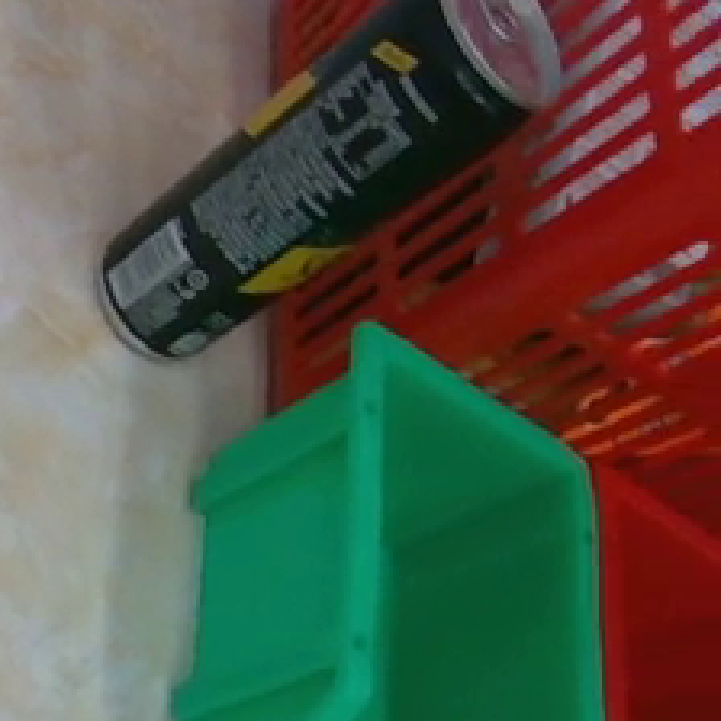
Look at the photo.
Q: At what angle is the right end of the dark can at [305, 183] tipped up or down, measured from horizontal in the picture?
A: Up by 35 degrees
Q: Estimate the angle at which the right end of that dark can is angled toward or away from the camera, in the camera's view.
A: Toward by 27 degrees
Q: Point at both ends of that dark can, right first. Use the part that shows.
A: [544, 16] and [110, 318]
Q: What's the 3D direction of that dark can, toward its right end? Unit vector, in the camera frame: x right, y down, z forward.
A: x=0.79, y=-0.41, z=-0.46
